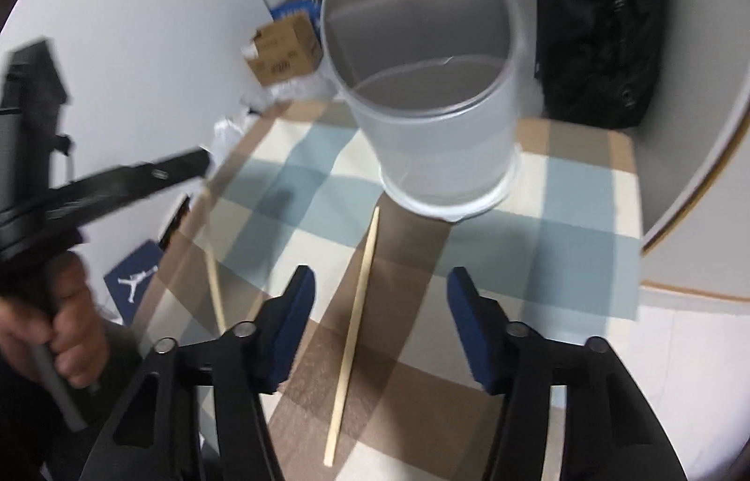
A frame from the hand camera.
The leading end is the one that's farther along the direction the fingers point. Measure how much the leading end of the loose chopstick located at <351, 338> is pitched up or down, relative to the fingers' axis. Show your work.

Ends: upper <378, 205>; lower <326, 467>
Axis, lower to upper (right, down, forward): (0.17, -0.90, 0.40)
Fingers: (0.02, -0.39, 0.92)
Result: Up by 43°

